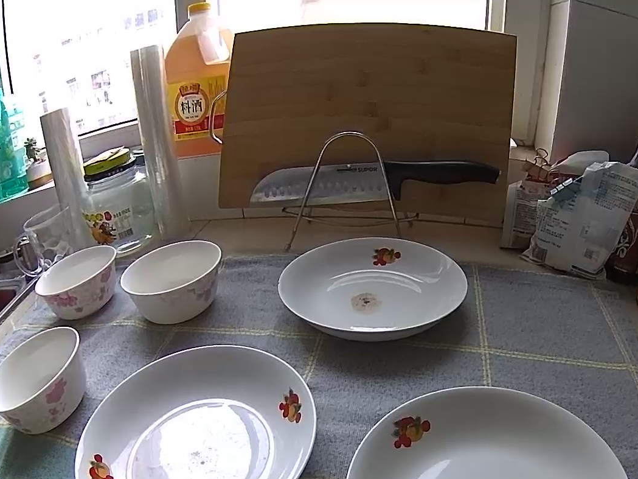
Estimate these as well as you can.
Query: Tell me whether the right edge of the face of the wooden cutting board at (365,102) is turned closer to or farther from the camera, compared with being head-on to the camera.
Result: Closer
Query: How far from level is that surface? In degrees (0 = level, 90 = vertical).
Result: 67°
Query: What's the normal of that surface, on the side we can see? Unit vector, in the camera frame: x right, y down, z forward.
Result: [-0.24, 0.04, -0.97]
